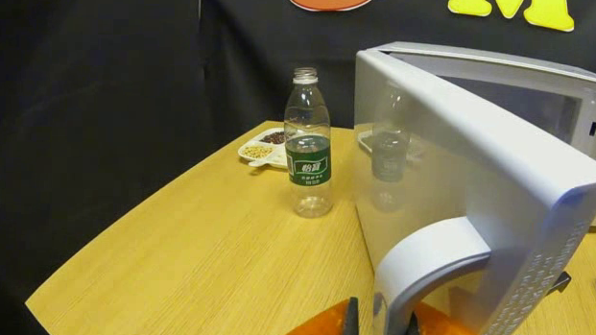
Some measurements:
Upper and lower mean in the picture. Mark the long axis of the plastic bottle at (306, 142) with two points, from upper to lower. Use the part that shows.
(304, 67) and (313, 217)
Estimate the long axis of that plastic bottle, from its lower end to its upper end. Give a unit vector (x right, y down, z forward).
(-0.08, -0.96, -0.28)
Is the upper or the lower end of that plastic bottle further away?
Lower
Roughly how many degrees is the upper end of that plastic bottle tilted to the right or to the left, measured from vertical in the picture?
4° left
